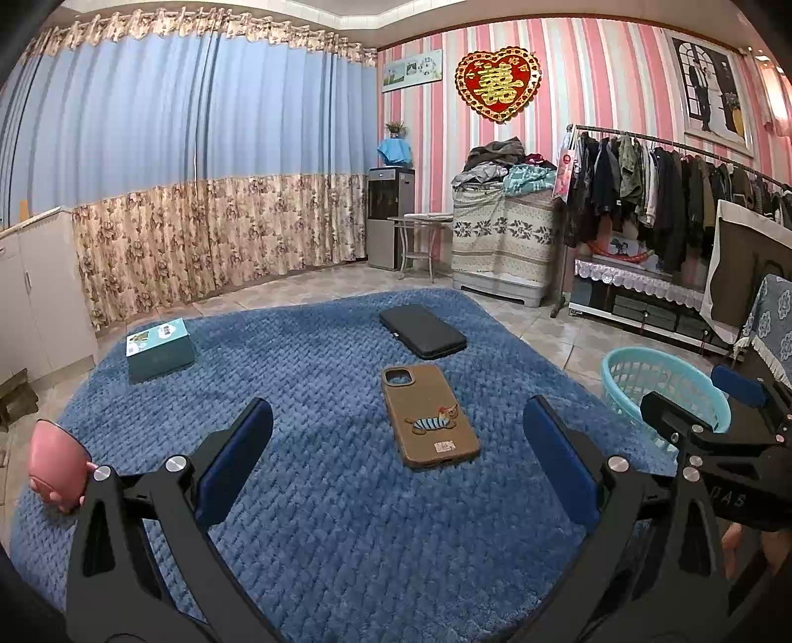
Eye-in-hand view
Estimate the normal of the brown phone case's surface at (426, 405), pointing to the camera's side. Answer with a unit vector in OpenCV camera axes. [0.05, -0.90, -0.43]
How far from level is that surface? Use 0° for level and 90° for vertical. 2 deg
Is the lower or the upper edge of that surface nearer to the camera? the lower edge
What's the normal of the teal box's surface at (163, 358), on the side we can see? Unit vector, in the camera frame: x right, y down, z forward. [0.70, 0.29, -0.65]
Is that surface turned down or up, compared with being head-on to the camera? down
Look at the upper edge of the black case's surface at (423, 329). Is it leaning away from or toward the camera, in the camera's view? away from the camera
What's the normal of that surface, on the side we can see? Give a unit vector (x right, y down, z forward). [-0.02, -0.88, -0.47]
